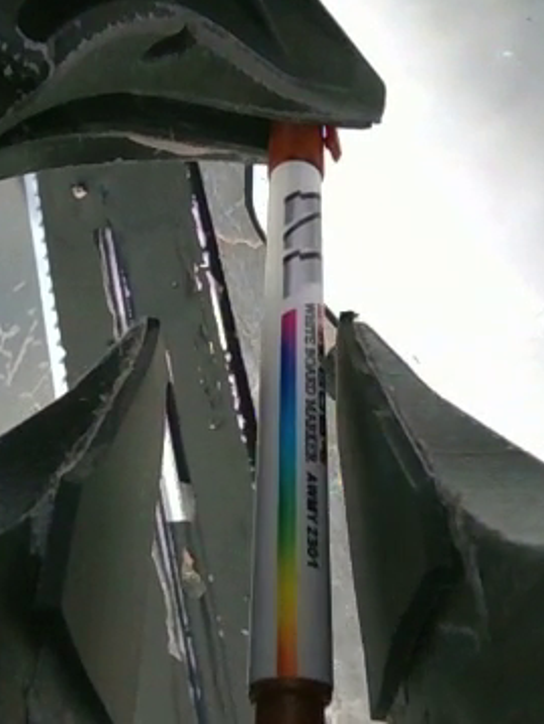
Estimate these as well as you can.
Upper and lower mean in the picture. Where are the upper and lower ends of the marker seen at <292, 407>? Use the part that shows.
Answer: <297, 124> and <286, 723>
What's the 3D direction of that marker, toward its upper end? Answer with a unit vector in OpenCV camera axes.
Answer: (0.03, -0.82, 0.58)
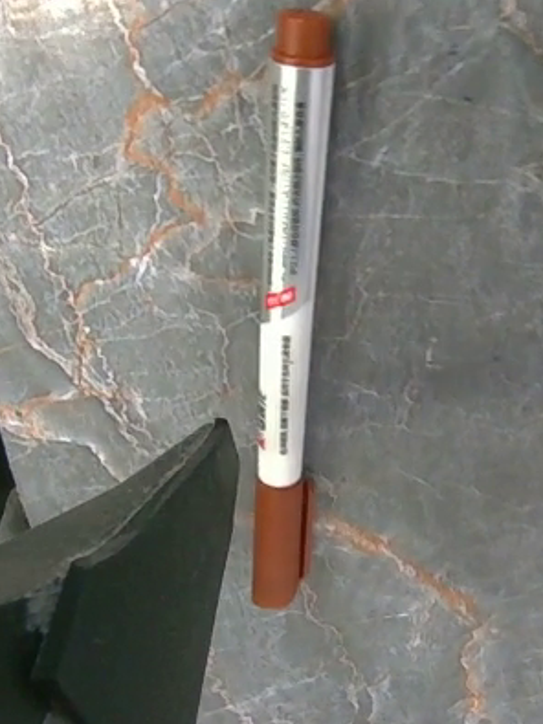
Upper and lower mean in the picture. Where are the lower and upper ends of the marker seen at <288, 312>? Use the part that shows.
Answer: <275, 607> and <302, 10>
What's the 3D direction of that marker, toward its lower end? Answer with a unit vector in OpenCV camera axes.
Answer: (-0.02, 0.82, 0.57)
